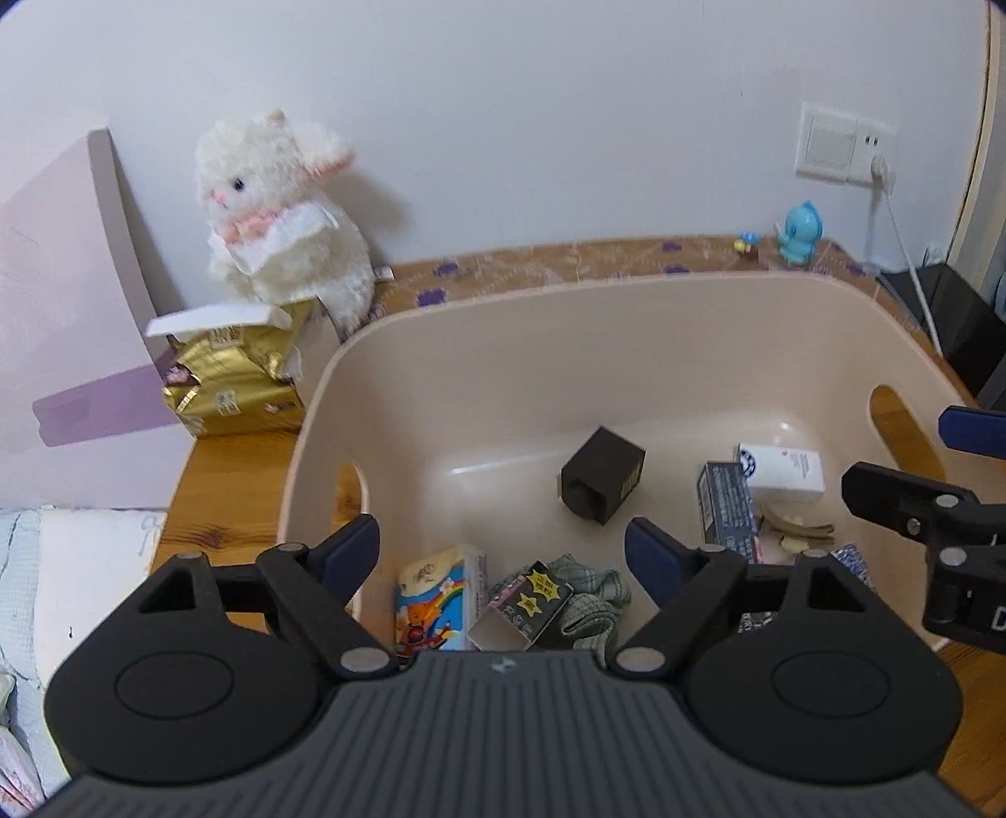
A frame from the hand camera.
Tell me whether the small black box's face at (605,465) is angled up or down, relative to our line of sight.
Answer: up
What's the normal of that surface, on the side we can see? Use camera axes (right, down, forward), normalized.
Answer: x=-0.11, y=-0.66, z=-0.74
